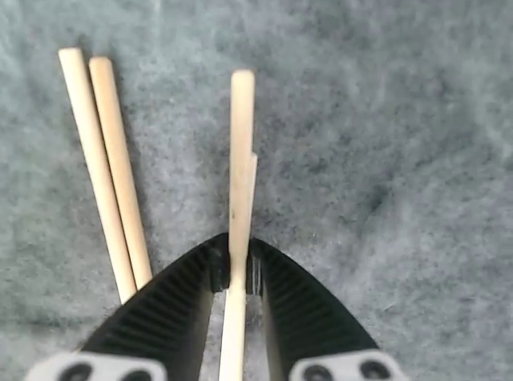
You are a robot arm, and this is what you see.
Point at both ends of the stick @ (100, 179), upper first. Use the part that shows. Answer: (69, 48) and (129, 301)
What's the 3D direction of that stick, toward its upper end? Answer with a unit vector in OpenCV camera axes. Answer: x=-0.07, y=-0.93, z=-0.37
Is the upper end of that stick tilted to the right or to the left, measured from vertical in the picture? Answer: Left.
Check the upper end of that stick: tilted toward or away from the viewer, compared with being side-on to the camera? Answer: Toward.
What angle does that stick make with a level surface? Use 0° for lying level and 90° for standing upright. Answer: 1 degree.
